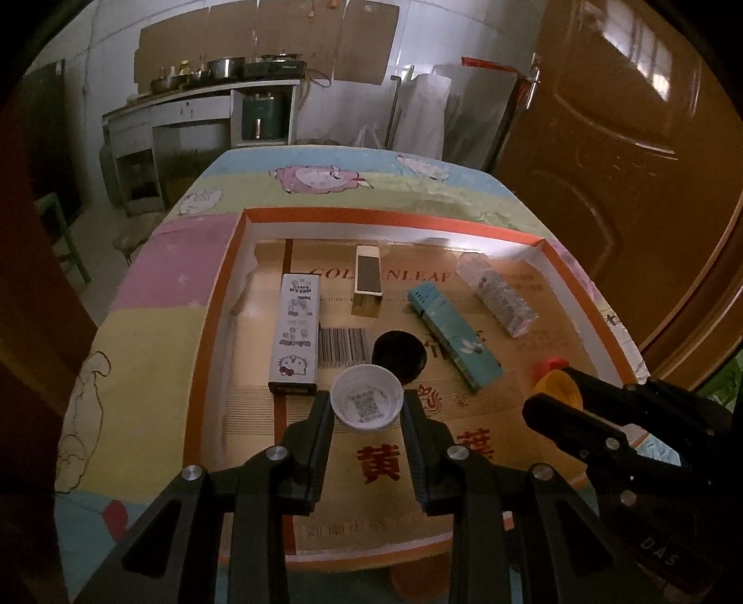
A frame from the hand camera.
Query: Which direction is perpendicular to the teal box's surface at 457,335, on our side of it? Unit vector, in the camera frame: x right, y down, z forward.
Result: x=-0.01, y=-0.58, z=-0.82
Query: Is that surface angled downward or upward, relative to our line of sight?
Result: Up.
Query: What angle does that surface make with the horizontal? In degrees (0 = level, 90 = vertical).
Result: 14°.
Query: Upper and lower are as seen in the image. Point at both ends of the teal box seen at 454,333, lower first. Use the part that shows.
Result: 491,383 and 416,285
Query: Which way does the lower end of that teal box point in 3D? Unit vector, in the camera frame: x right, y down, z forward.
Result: x=0.48, y=0.71, z=-0.51
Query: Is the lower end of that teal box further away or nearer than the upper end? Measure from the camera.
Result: Nearer.
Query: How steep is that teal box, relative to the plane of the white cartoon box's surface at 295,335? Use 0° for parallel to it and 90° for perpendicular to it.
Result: 0°.
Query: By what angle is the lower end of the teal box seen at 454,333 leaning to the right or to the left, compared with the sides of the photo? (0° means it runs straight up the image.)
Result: 37° right.
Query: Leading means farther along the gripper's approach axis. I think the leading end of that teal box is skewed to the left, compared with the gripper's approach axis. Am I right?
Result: Yes.
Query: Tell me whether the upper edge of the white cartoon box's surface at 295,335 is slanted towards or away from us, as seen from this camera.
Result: Away.
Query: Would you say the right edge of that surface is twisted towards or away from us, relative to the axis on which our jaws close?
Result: Away.
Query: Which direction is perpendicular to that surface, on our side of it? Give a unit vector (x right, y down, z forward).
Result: x=0.19, y=-0.65, z=-0.73
